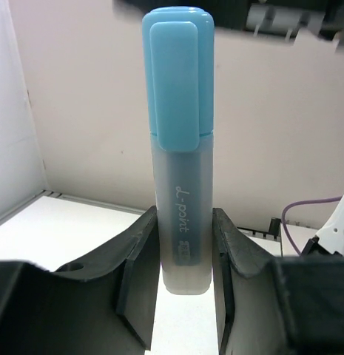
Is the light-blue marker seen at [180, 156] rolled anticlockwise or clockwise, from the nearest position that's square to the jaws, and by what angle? 0°
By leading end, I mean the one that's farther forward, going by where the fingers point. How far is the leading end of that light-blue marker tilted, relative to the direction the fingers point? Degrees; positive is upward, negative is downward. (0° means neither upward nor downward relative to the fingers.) 66
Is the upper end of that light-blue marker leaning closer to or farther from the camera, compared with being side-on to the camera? Closer
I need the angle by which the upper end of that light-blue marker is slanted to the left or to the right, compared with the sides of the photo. Left by 2°
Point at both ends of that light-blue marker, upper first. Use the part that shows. [174, 7] and [186, 294]
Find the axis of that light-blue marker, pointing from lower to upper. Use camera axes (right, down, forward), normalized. (-0.05, -0.90, -0.44)
